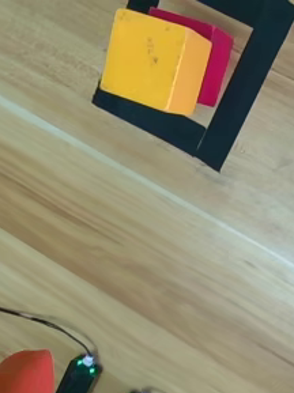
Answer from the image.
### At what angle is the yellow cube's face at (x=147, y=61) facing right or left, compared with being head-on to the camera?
Left by 25 degrees

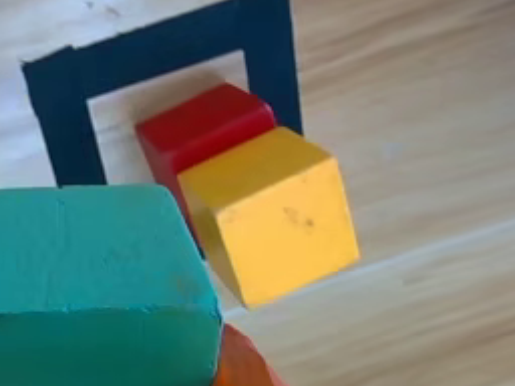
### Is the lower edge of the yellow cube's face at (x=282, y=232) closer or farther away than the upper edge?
Farther away

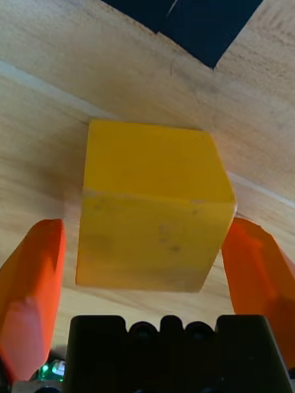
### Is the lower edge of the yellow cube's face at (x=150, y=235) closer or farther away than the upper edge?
Farther away

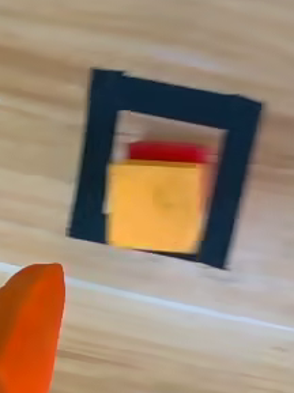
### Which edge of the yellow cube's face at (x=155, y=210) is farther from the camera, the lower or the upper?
Lower

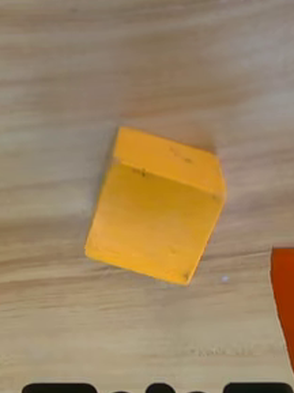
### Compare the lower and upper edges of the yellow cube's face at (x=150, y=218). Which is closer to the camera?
Upper

